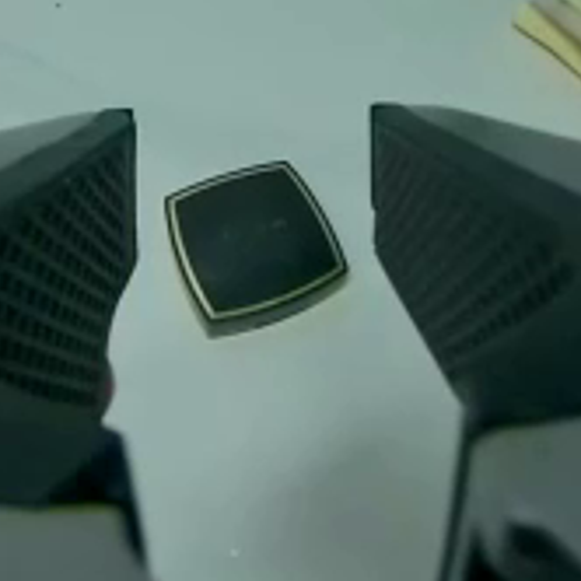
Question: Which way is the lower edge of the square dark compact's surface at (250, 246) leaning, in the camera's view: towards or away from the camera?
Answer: towards

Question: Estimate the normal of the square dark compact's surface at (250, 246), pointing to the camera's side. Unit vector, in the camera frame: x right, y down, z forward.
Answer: x=0.09, y=-0.37, z=-0.92

